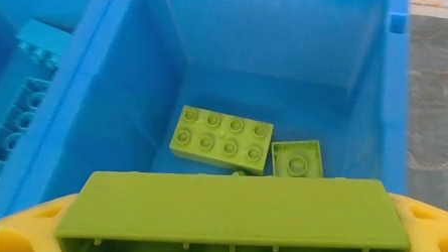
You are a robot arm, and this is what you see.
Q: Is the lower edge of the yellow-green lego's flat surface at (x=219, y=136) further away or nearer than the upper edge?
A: Nearer
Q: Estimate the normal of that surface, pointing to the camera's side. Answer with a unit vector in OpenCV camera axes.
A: x=-0.11, y=-0.34, z=-0.93
